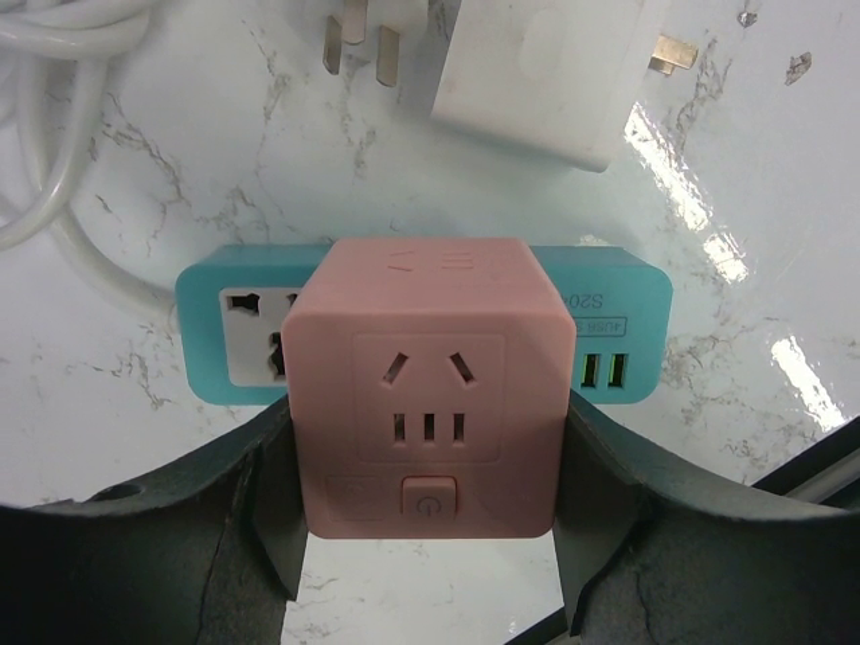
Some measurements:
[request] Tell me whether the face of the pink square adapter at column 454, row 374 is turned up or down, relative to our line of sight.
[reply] Down
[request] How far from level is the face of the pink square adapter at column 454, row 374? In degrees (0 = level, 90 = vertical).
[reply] 2°
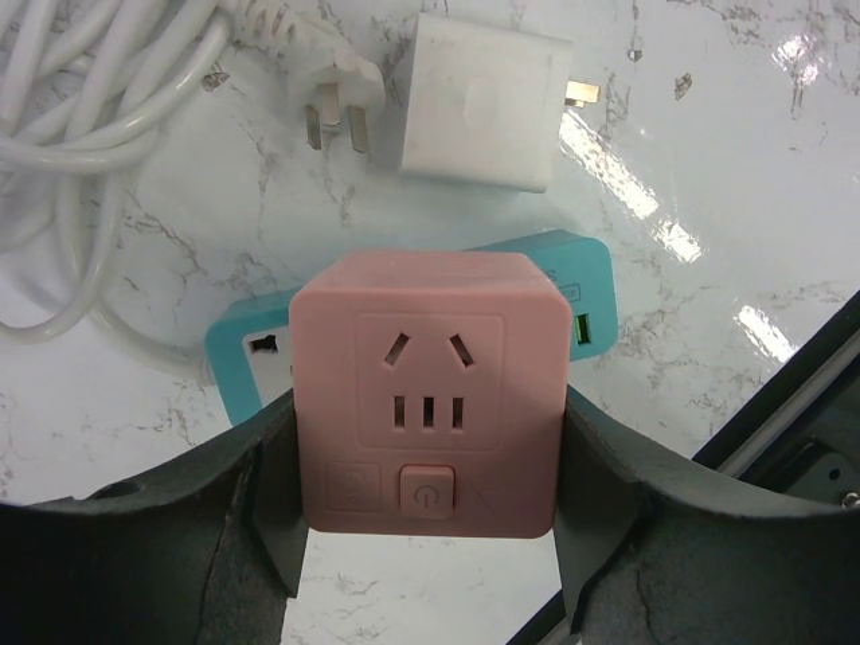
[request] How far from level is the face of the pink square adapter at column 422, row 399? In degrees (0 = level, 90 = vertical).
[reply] 9°
